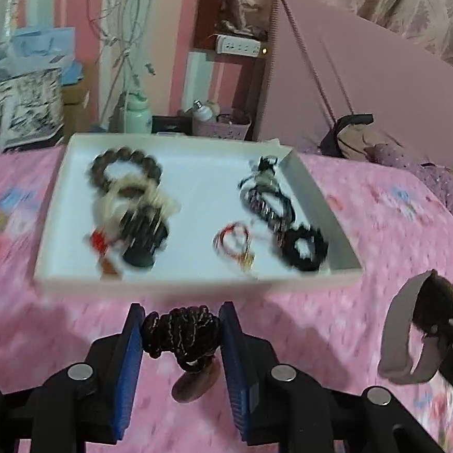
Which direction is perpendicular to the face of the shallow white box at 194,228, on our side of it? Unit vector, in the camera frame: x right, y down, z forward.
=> x=0.23, y=-0.69, z=-0.68
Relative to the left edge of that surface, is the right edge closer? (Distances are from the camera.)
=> no
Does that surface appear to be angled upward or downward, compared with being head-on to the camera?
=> up
